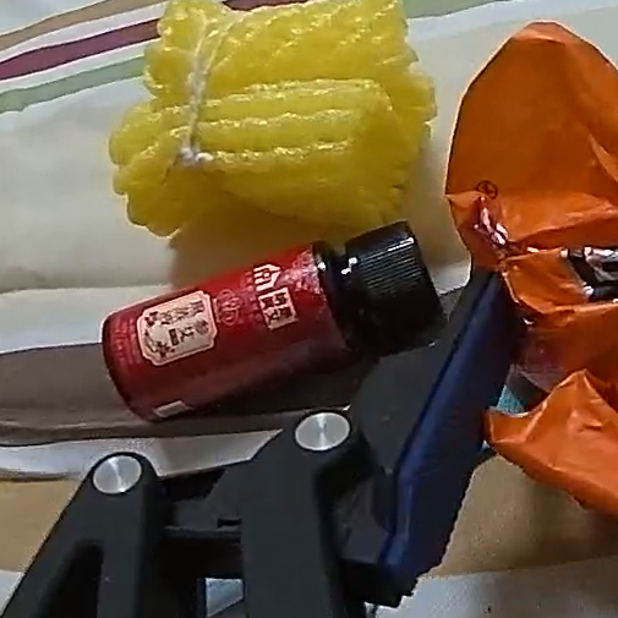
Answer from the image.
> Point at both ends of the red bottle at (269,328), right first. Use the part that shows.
(433,278) and (108,373)
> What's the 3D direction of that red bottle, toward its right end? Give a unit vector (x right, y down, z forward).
x=0.95, y=-0.30, z=-0.13
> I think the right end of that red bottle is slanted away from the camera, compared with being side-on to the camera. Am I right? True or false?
False.
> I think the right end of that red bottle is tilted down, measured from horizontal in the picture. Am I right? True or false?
False.
